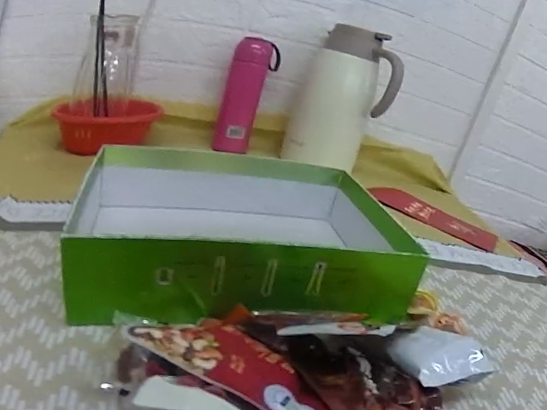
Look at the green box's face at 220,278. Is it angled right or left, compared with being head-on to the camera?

right

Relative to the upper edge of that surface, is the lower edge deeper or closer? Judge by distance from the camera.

deeper

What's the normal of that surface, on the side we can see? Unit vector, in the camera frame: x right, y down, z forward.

(0.21, 0.41, -0.89)

